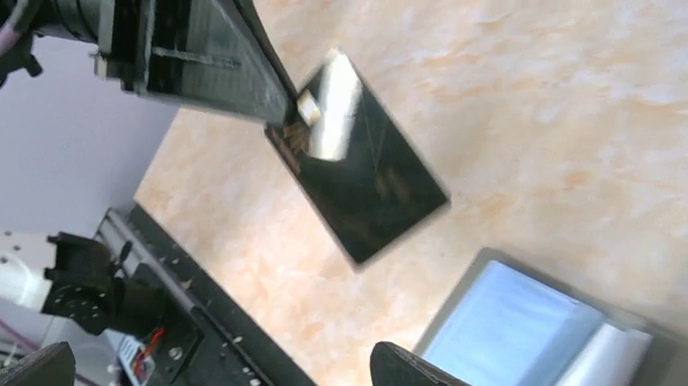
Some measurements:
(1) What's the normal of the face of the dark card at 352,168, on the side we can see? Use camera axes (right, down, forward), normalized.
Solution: [-0.40, 0.00, -0.92]
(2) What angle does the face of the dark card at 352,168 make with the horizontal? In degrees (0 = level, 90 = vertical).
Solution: 30°
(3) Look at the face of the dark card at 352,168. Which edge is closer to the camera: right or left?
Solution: Right
